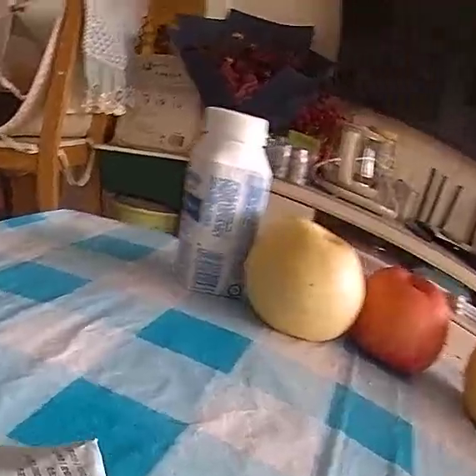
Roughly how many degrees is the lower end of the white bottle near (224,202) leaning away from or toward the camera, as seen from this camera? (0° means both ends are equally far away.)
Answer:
away from the camera by 6°
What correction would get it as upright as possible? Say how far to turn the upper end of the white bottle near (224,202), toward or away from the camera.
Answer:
turn it toward the camera by 4°
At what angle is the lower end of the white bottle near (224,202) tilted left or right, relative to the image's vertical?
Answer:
left by 11°
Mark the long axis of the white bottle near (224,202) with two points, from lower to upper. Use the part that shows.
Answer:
(204,294) and (239,111)
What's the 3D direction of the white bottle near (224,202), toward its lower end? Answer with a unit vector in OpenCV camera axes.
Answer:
(-0.26, 0.95, 0.15)
